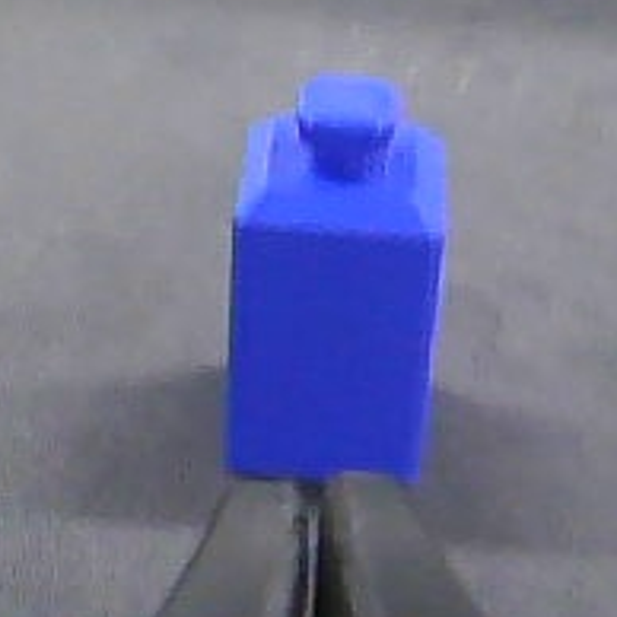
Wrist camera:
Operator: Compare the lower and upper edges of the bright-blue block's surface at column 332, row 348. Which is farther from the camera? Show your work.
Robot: Normal (right, down, forward): x=-0.07, y=0.55, z=-0.83
Result: Lower.
